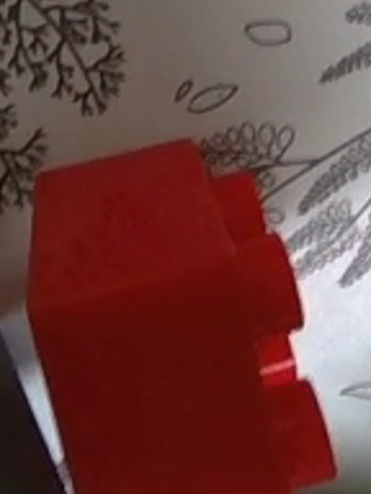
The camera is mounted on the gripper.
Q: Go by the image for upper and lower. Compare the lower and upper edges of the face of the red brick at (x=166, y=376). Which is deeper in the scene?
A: Lower.
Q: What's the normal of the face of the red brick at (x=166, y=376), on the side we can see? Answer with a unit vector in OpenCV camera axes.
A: x=0.07, y=0.42, z=-0.91
